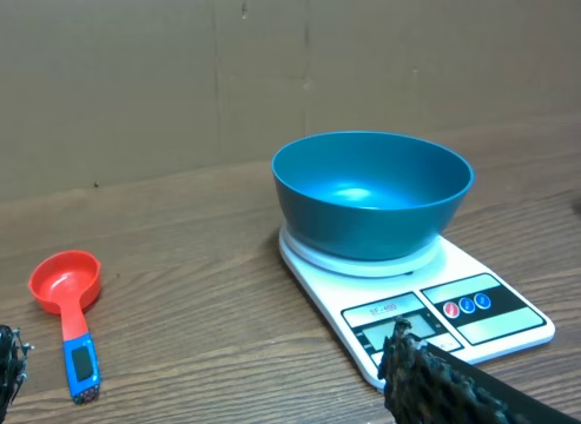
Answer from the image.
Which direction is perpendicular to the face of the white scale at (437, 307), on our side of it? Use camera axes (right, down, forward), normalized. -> [0.07, -0.80, -0.60]
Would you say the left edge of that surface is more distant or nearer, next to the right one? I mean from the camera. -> nearer
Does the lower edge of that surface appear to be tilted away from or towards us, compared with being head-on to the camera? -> towards
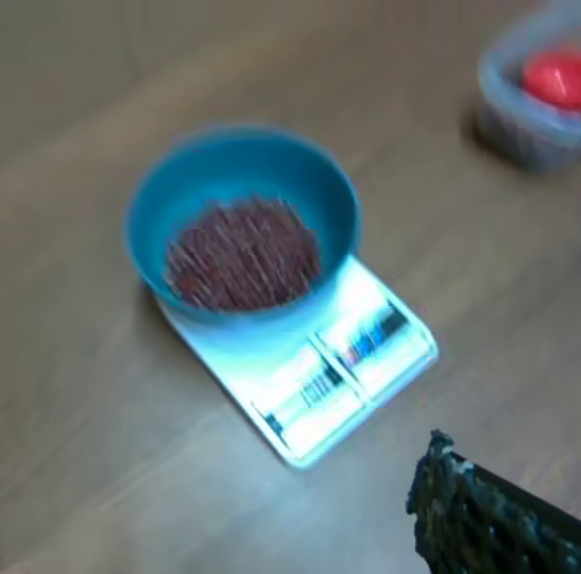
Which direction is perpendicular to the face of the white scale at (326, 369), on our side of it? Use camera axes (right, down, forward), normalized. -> [0.12, -0.42, -0.90]
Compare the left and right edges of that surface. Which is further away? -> right
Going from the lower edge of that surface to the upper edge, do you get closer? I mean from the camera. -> no
